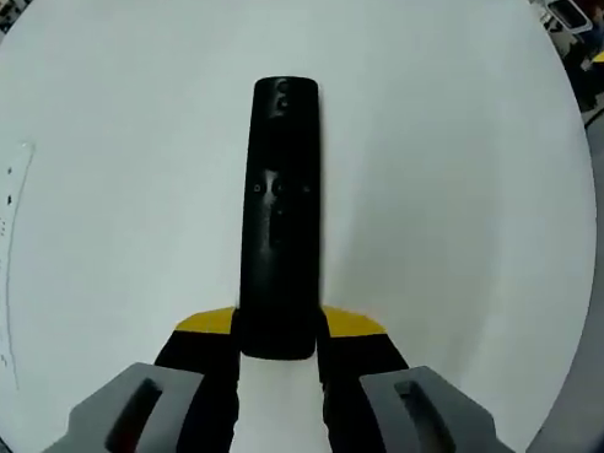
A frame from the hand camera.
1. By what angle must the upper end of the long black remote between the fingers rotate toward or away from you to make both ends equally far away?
Turn it toward me by 8°.
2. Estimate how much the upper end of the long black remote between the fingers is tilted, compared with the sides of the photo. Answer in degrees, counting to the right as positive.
1
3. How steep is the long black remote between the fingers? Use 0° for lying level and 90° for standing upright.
0°.
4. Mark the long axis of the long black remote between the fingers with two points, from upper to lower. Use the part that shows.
283,77 and 279,359
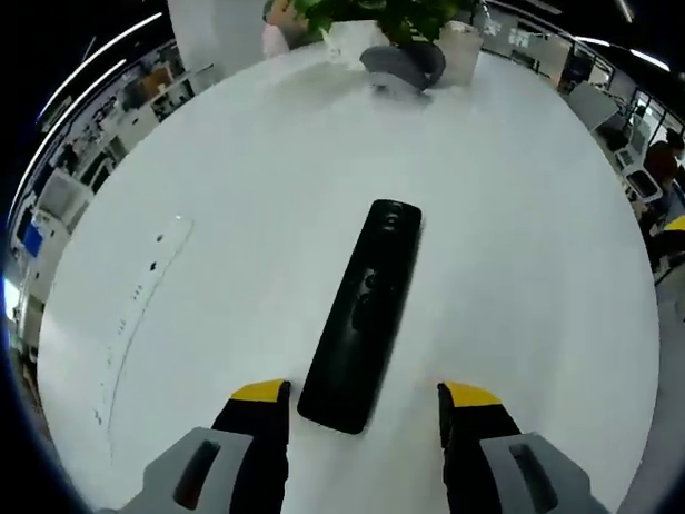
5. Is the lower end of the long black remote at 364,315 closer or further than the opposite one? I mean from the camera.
Closer.
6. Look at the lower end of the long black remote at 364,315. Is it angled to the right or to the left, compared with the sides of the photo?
Left.
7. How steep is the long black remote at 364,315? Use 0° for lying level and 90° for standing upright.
1°.
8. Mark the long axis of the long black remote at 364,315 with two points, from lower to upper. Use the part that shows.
327,426 and 399,202
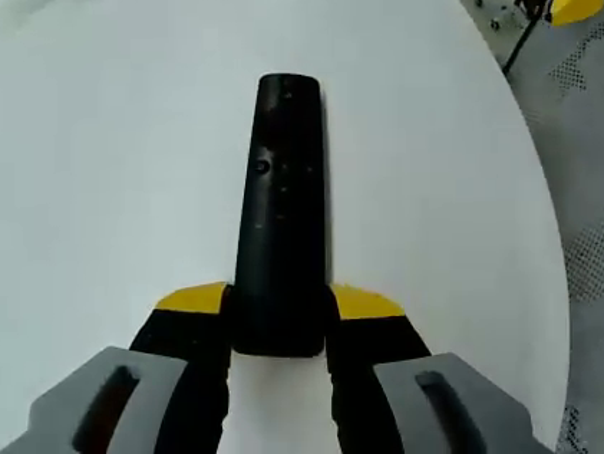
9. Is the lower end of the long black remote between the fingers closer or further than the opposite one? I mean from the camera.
Closer.
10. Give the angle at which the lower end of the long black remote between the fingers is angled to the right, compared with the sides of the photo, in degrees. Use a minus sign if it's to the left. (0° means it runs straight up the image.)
-4
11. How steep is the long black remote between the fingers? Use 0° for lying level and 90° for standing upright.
0°.
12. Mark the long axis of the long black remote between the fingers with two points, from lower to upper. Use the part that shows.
274,356 and 291,75
